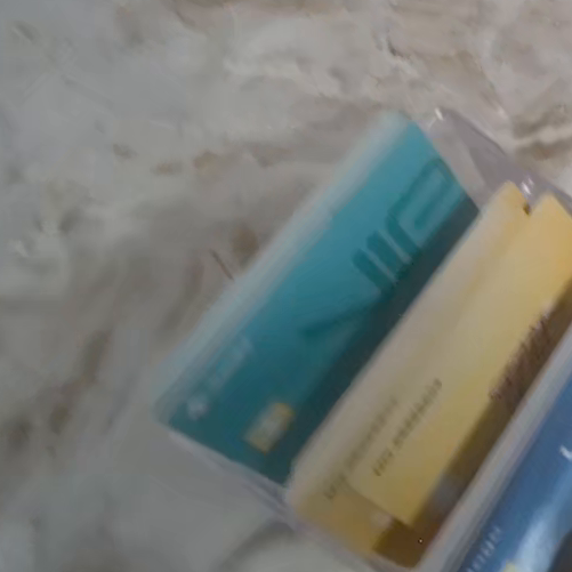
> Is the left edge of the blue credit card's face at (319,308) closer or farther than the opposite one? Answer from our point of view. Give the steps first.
Normal (right, down, forward): [0.54, 0.35, -0.76]
Result: closer
